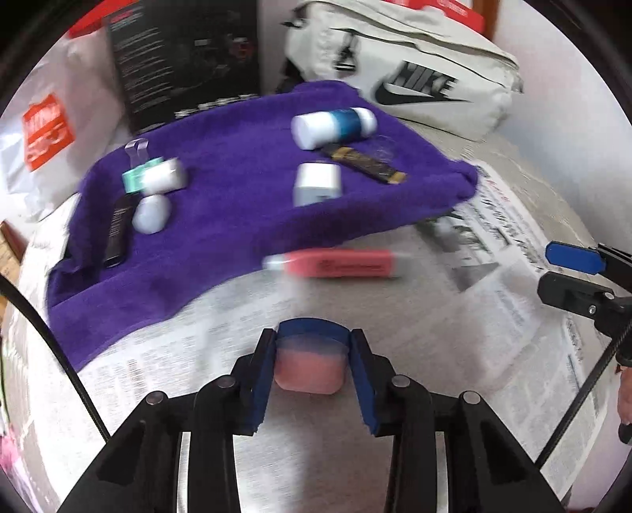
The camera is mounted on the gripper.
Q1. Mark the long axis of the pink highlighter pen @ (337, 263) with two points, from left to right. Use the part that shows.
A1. (263, 262) and (410, 265)

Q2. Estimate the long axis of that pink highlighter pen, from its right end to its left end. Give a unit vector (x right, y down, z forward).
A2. [-1.00, -0.01, -0.03]

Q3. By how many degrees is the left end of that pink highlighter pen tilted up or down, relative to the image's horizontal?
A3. 1° up

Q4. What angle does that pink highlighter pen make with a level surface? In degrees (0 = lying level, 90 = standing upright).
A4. 1°

